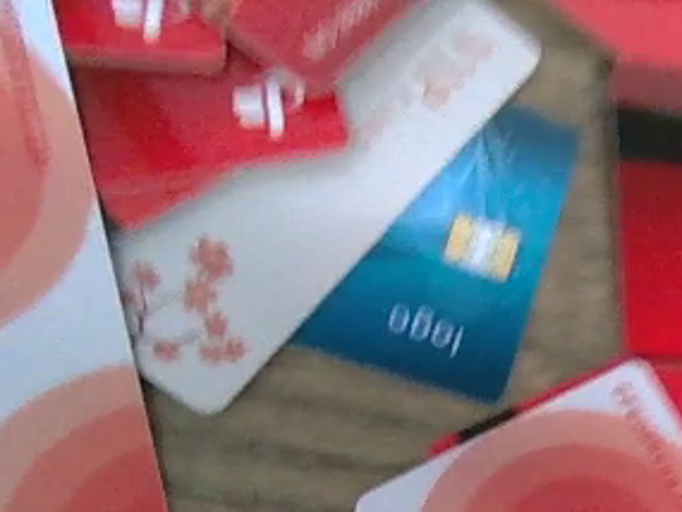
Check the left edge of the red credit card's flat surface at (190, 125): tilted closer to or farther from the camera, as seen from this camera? Farther from the camera.
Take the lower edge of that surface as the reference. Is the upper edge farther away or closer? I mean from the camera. Farther away.
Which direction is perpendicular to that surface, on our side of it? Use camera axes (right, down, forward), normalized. [-0.07, -0.42, -0.91]
